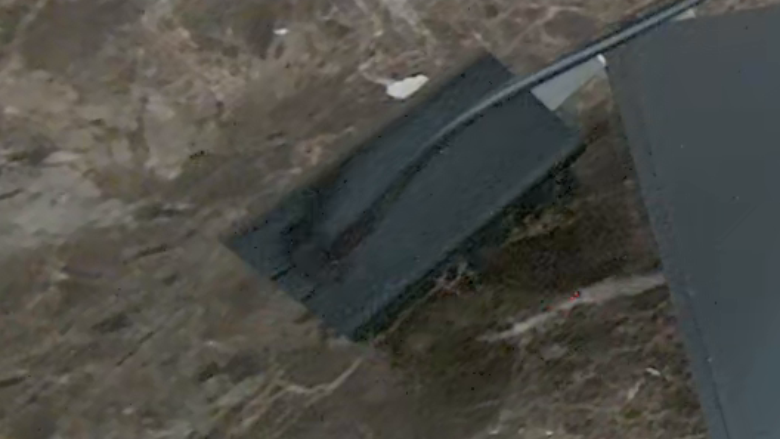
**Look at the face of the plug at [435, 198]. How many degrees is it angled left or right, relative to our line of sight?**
left by 20 degrees

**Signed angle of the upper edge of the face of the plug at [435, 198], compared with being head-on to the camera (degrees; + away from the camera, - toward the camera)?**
15

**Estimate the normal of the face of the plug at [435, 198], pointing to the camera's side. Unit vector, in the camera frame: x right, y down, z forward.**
[-0.35, -0.23, -0.91]

